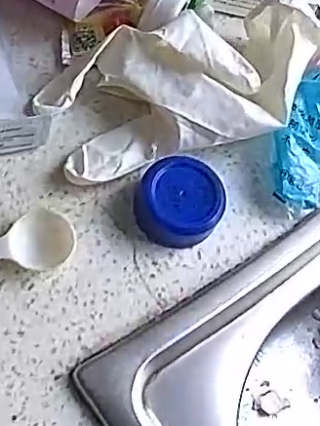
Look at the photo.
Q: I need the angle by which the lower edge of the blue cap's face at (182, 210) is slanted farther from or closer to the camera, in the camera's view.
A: Closer by 24°.
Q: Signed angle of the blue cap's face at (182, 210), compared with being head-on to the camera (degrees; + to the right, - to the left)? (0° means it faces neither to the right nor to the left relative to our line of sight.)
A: 16
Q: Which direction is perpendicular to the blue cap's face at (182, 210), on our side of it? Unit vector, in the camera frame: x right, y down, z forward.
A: [0.23, -0.39, -0.89]
